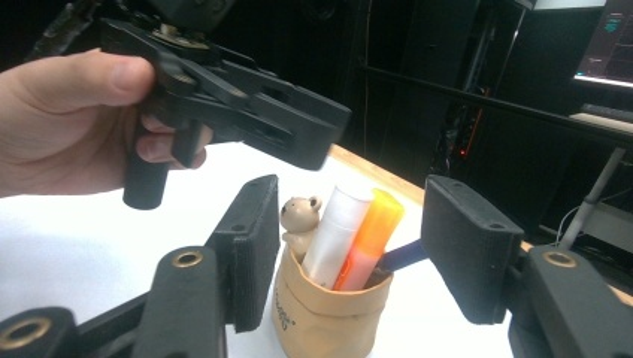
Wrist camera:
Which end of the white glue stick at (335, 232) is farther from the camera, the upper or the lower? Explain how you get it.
Ends: upper (356, 183); lower (314, 282)
Axis, lower to upper (right, down, forward): x=0.33, y=-0.89, z=-0.30
Result: the lower end
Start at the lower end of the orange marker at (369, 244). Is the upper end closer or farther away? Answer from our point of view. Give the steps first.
Ends: upper (393, 195); lower (344, 295)
Axis, lower to upper (right, down, forward): x=0.36, y=-0.89, z=-0.28
Result: closer
